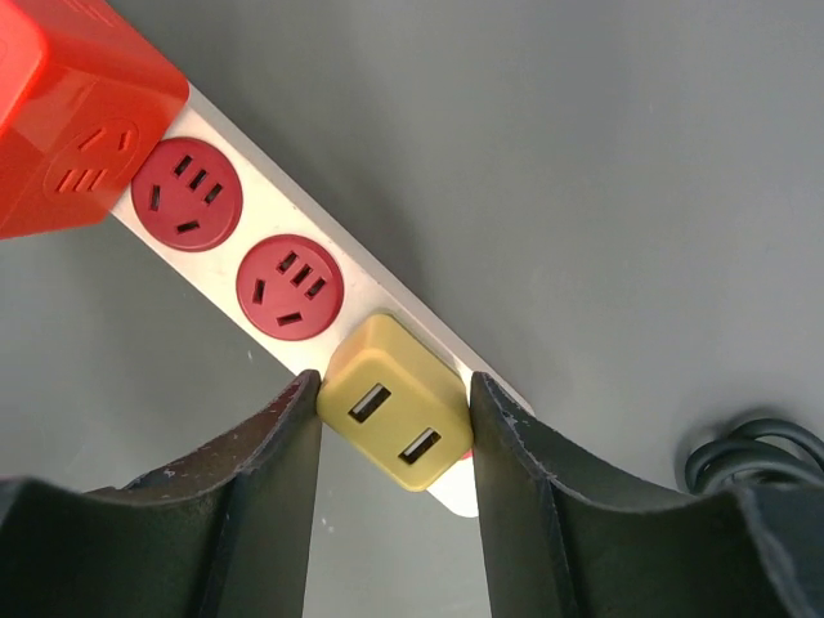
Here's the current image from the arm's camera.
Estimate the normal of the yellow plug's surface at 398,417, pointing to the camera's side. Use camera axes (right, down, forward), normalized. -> [0.03, 0.23, -0.97]
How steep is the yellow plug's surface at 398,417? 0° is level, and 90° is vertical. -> 3°
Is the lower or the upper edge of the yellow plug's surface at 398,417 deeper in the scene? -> lower
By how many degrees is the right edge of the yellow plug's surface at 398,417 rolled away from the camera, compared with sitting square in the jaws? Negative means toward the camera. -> 1
